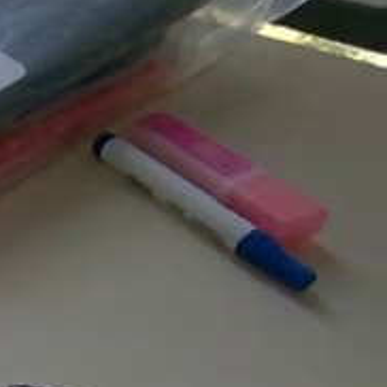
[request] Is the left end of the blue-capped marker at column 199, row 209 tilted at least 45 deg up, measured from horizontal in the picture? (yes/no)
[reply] no
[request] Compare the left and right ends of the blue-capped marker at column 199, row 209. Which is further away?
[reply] left
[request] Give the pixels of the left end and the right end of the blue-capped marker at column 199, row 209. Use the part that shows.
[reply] column 97, row 138 and column 309, row 285
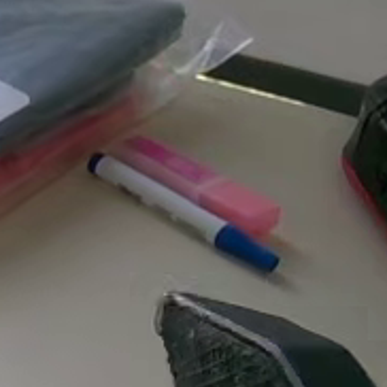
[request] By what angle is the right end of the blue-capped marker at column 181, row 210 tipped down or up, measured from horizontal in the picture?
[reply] down by 31 deg
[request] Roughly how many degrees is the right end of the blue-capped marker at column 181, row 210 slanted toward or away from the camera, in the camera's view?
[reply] toward by 31 deg
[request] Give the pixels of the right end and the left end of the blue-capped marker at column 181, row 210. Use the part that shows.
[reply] column 276, row 266 and column 92, row 157
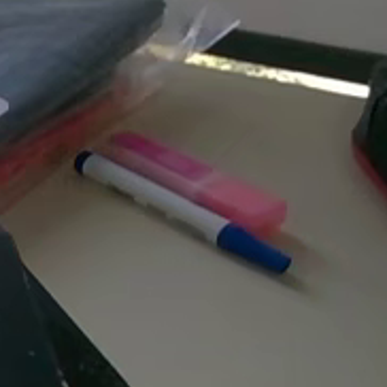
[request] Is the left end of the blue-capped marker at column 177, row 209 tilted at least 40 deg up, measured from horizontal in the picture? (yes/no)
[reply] no
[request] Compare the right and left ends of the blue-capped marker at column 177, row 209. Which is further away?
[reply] left
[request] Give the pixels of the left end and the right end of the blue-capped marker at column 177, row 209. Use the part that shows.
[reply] column 77, row 156 and column 289, row 267
